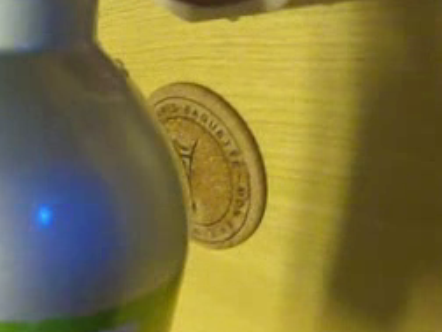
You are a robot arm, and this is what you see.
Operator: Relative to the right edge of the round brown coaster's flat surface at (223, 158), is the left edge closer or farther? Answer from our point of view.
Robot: farther
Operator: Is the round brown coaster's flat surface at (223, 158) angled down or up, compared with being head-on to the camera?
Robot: down
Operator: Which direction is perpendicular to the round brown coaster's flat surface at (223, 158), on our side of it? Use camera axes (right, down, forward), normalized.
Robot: [-0.70, 0.18, -0.69]
